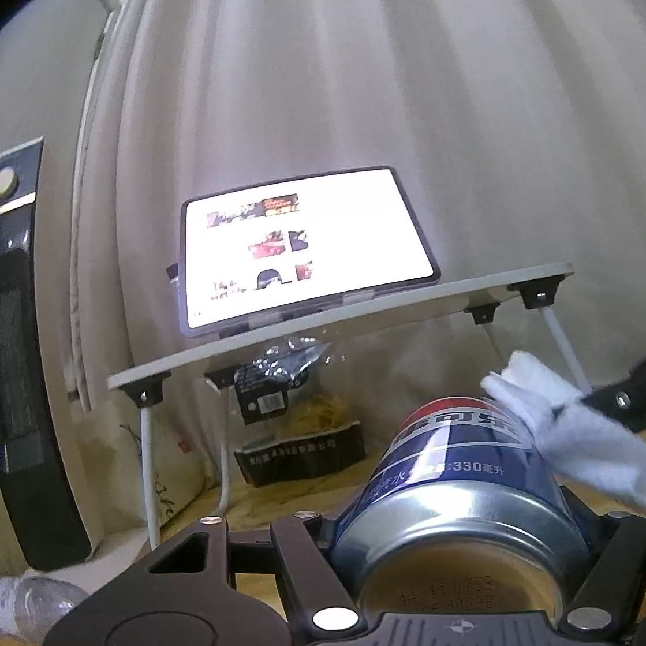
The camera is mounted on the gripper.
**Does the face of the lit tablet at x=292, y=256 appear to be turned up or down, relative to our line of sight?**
up

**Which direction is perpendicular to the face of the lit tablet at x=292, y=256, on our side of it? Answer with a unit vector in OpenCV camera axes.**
[-0.01, -0.51, -0.86]

